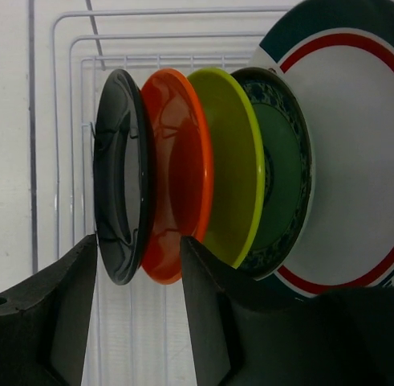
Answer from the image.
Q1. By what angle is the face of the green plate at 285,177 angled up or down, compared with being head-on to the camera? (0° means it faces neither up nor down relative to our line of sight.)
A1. 2° up.

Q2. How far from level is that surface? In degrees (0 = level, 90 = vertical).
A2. 70°.

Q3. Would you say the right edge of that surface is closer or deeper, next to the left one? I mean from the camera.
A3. Closer.

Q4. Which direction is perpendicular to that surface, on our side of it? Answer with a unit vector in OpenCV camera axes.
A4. (-0.86, 0.00, -0.51)

